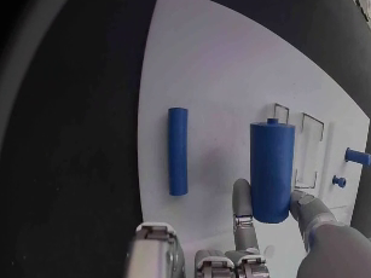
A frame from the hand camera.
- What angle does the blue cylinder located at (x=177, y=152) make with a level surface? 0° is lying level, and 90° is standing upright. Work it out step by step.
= Ends: upper (x=178, y=108); lower (x=179, y=195)
Axis, lower to upper (right, down, forward): (-0.01, -1.00, 0.02)
Up: (0.17, -0.04, -0.98)
Result: 2 degrees.
